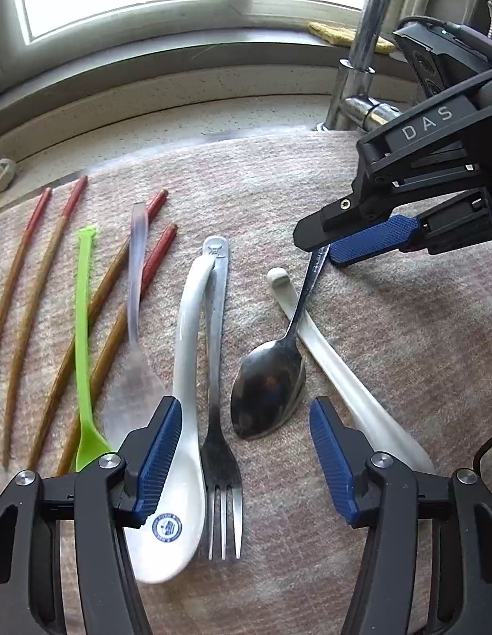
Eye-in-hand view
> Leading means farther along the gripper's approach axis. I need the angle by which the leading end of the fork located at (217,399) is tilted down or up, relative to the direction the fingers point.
52° up
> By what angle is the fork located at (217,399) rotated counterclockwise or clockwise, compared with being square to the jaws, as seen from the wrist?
4° counterclockwise
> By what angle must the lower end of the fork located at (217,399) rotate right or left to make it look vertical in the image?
Turn it 2° left
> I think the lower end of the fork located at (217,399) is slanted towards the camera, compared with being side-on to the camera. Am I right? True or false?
True
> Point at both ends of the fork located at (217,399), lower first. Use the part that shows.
(226,559) and (214,236)
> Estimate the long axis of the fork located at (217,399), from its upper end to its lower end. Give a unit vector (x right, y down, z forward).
x=0.06, y=0.91, z=-0.40
